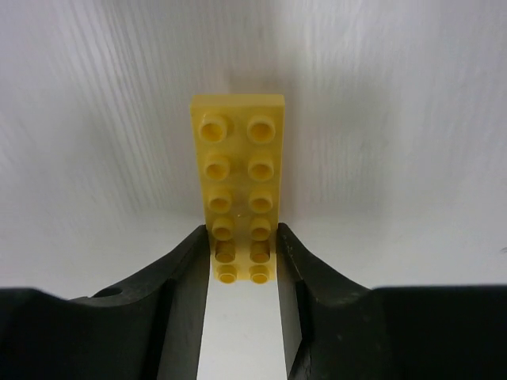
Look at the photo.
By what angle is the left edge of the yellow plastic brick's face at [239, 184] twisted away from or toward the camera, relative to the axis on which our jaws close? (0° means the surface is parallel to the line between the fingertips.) 0°
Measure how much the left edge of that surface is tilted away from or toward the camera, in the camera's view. Away by 3°
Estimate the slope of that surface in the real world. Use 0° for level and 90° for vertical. 5°
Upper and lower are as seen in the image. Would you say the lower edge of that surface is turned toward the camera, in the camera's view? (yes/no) No
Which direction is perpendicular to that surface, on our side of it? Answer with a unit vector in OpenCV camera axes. x=-0.01, y=0.59, z=-0.81
